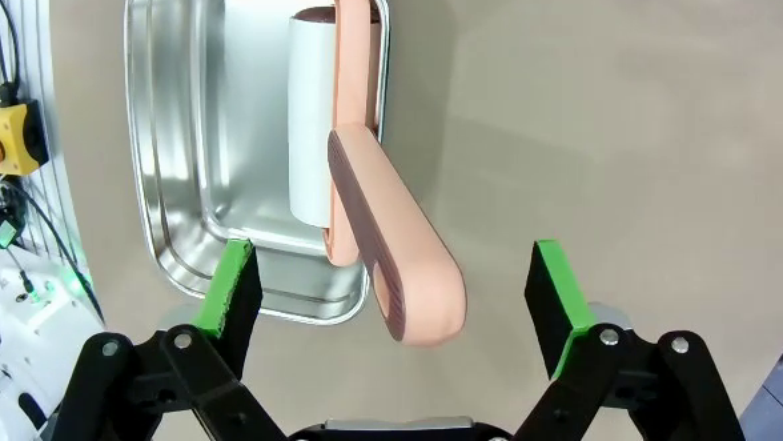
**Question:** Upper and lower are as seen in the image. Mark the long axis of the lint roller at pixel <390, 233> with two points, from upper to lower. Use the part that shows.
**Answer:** <340, 124> and <443, 341>

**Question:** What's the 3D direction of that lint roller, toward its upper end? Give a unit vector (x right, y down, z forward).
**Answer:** (-0.28, -0.57, 0.77)

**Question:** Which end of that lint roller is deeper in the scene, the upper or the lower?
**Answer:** the upper end

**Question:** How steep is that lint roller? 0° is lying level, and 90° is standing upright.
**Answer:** 65 deg

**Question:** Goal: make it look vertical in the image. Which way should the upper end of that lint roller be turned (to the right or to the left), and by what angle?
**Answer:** turn it to the right by 25 deg

